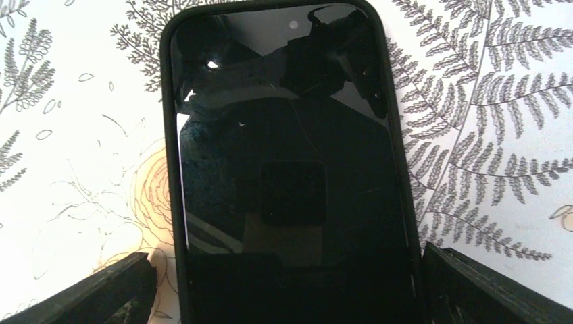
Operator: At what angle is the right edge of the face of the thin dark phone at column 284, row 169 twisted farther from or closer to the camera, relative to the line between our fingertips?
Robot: 5 degrees farther from the camera
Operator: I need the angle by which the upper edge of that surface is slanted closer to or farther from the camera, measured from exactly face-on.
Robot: 5 degrees farther from the camera
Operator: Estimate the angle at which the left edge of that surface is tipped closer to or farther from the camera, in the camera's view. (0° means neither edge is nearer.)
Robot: 3 degrees closer to the camera
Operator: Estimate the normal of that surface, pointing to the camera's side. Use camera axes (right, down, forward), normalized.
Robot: x=0.05, y=-0.11, z=-0.99
